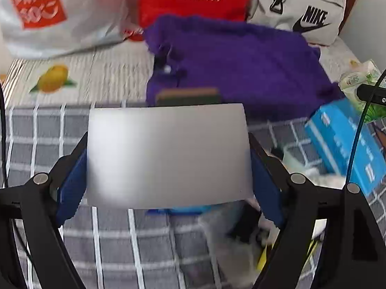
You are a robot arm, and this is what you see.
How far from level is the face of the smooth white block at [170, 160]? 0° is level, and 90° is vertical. 22 degrees
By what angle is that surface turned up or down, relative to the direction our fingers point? up by 37 degrees
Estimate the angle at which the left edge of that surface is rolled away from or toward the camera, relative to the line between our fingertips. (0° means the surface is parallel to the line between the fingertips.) toward the camera by 1 degree
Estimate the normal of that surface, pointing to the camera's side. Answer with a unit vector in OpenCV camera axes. x=0.14, y=-0.07, z=-0.99
